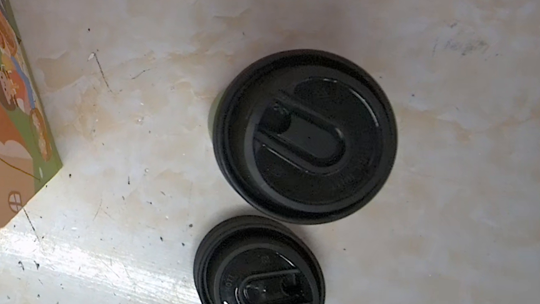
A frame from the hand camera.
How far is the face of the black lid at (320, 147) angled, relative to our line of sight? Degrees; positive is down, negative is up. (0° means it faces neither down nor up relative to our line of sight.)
8
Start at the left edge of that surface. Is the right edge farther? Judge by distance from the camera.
yes
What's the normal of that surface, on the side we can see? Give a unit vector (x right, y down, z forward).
(0.29, 0.14, -0.95)
